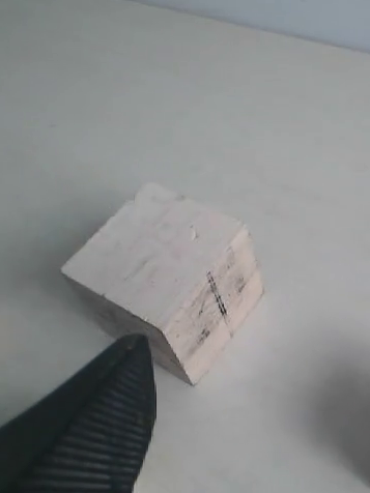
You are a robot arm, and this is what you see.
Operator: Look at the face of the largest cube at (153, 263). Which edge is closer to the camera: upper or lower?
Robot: lower
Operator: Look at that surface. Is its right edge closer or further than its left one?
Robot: closer
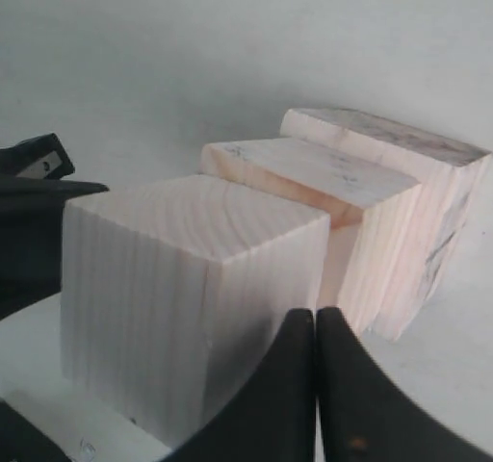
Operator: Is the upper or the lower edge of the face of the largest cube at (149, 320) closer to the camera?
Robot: upper
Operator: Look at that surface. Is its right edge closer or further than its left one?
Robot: closer
